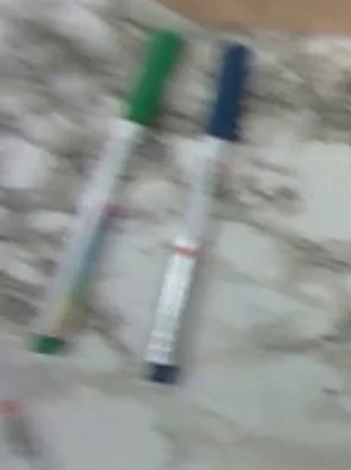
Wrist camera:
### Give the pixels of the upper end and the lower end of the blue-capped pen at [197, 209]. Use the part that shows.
[242, 44] and [151, 381]

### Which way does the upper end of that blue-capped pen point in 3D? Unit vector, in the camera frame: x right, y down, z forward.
[0.22, -0.97, 0.09]

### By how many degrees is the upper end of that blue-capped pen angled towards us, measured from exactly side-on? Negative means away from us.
-7

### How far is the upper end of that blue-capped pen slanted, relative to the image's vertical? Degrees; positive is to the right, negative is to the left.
15

